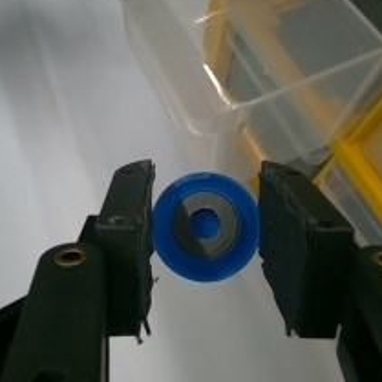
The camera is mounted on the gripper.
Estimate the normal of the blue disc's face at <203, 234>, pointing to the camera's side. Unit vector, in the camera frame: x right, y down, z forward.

[-0.01, -0.07, -1.00]

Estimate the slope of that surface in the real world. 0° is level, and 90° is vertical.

20°

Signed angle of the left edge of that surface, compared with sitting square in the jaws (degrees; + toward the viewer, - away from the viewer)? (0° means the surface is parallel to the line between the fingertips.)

-5

